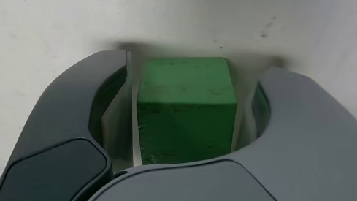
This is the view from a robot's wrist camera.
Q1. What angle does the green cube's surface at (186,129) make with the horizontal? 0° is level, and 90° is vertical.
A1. 5°

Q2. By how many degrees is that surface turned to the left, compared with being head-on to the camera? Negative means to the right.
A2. -2

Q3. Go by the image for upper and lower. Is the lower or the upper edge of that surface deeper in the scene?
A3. Lower

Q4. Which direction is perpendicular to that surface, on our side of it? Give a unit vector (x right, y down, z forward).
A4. x=0.02, y=0.52, z=-0.86

